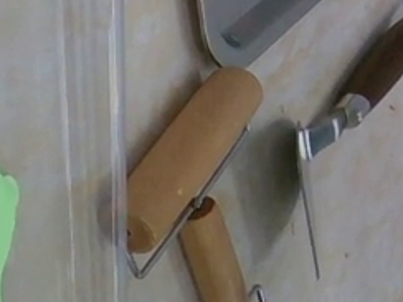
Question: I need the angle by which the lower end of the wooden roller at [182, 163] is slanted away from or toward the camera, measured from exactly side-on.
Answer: toward by 40°

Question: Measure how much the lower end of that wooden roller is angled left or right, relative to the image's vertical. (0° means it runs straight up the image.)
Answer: left by 33°

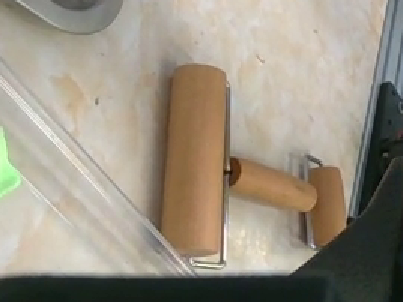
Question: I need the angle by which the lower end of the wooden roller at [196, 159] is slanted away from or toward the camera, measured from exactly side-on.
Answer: toward by 16°

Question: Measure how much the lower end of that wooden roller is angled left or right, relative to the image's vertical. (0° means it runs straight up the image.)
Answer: left by 2°

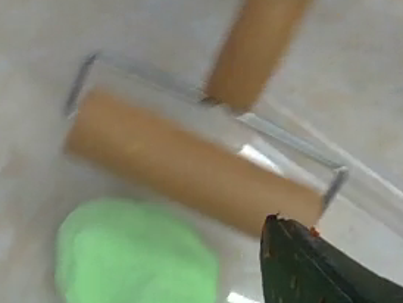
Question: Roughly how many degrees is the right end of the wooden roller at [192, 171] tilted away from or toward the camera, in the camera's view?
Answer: 0°

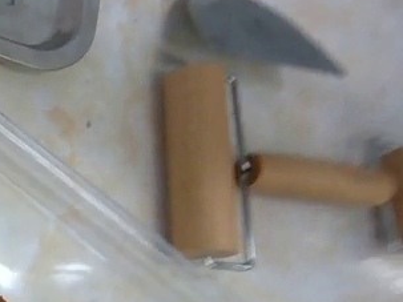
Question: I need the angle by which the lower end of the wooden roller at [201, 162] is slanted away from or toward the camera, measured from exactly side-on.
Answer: toward by 18°

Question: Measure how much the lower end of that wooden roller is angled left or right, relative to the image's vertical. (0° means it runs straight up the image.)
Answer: right by 3°

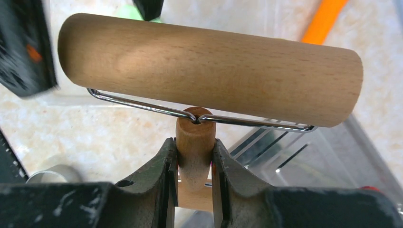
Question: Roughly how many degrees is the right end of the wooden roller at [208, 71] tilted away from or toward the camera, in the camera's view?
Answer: toward by 5°

